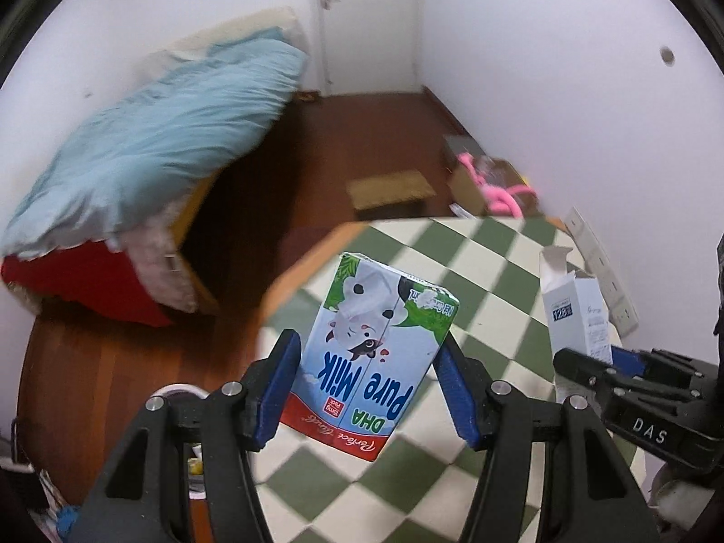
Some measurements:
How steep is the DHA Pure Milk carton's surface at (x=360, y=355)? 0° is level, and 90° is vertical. 30 deg
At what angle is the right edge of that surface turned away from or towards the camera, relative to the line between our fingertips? towards the camera by 8 deg
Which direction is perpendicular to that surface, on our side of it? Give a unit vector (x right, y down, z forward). x=-0.14, y=-0.10, z=-0.99
